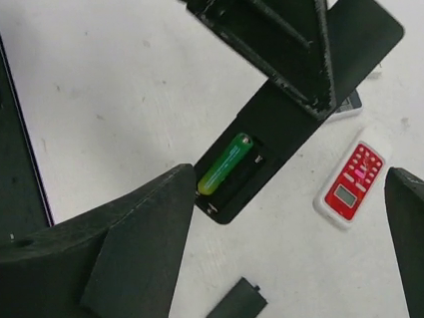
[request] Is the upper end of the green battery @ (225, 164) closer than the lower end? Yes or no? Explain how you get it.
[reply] Ends: upper (248, 136); lower (200, 193)
Axis, lower to upper (right, down, forward): x=0.57, y=-0.71, z=-0.41
Result: yes
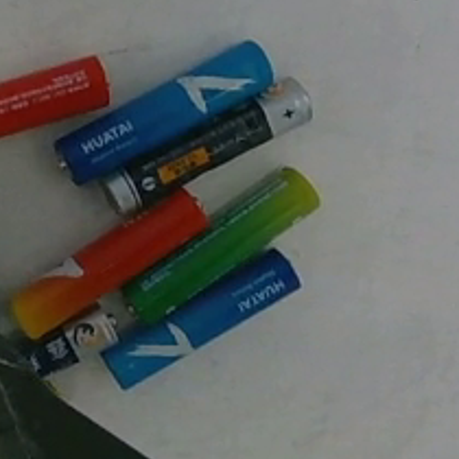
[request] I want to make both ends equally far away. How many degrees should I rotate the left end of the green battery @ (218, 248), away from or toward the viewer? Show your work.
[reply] Ends: left (133, 312); right (308, 181)
Axis, right to left (right, down, forward): x=-0.77, y=0.61, z=-0.19
Result: turn it away from the viewer by 10 degrees
